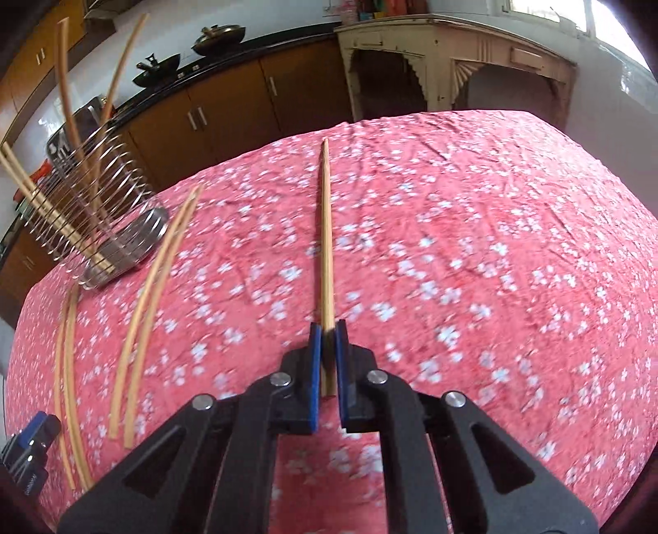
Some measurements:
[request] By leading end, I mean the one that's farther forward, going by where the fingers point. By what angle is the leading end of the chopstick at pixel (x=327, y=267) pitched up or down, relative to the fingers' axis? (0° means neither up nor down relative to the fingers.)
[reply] up by 37°
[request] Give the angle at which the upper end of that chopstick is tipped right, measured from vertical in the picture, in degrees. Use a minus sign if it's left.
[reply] -1
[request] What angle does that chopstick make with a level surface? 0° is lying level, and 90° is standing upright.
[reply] 1°
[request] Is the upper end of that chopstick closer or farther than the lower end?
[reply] farther
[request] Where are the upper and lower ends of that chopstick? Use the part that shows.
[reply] (x=325, y=138) and (x=328, y=395)
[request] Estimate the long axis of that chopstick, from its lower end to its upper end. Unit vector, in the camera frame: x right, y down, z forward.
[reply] (-0.01, -0.78, 0.62)
